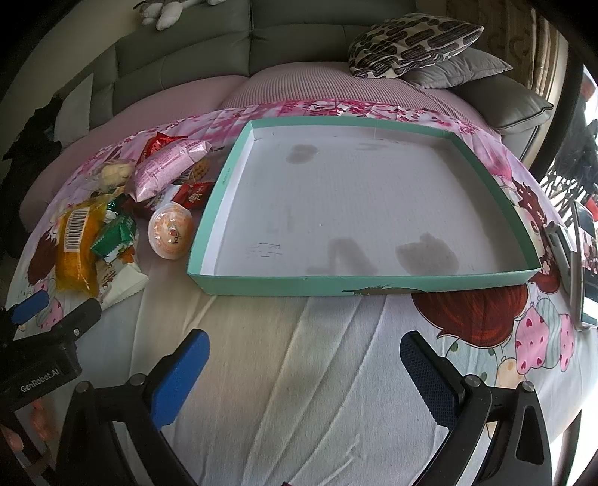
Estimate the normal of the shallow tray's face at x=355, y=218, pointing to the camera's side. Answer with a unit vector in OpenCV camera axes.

x=-0.07, y=-0.59, z=-0.80

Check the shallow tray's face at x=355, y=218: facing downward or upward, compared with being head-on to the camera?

Up.

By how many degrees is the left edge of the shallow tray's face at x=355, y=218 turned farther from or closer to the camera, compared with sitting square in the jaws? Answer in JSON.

{"direction": "farther", "degrees": 3}

